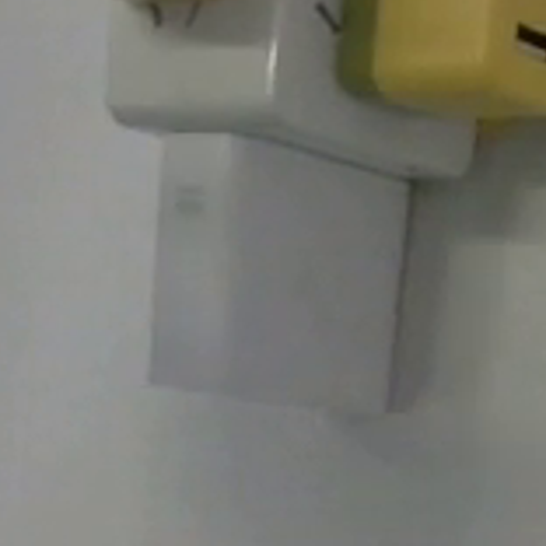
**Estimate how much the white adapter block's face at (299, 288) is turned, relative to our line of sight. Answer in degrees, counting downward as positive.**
7

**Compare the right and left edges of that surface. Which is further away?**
right

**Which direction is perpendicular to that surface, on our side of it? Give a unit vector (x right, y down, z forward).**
[0.64, 0.08, -0.76]

